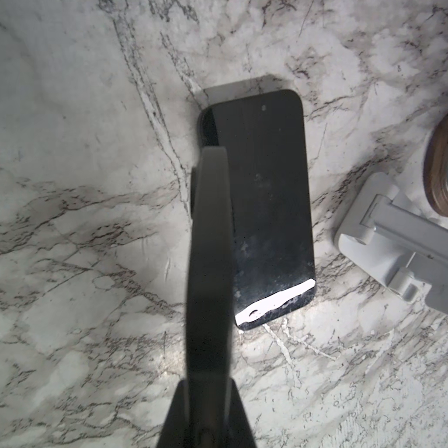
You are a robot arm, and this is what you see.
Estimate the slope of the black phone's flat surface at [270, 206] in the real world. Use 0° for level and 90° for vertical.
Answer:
1°
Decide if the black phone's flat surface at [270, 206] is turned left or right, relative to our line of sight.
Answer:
right
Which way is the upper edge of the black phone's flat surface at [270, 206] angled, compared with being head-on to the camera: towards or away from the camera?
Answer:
towards
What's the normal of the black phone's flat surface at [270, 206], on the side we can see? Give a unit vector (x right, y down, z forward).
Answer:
[0.42, 0.21, -0.88]
